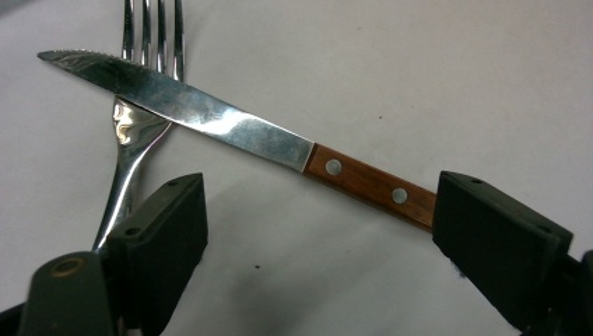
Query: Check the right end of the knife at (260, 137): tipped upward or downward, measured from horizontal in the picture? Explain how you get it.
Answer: Ends: right (438, 215); left (43, 41)
Result: Downward.
